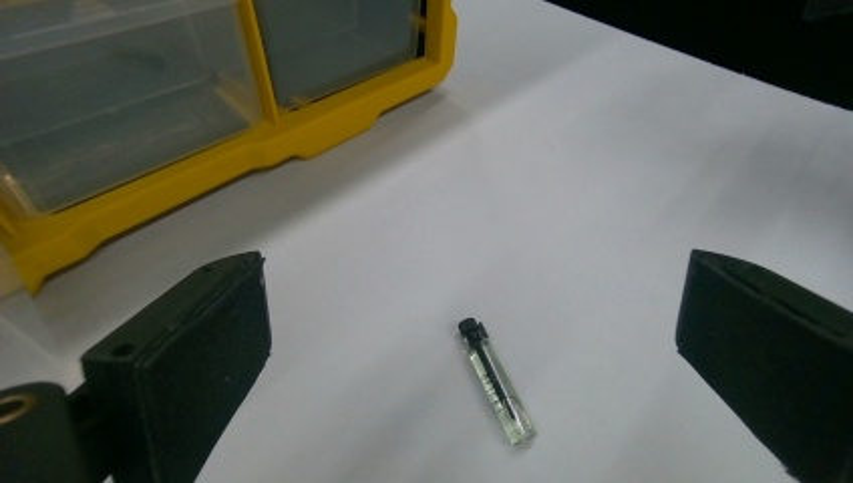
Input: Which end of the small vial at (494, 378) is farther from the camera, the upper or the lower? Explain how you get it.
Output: Ends: upper (466, 319); lower (524, 443)
Axis, lower to upper (right, down, forward): x=-0.34, y=-0.74, z=0.59
Result: The upper end.
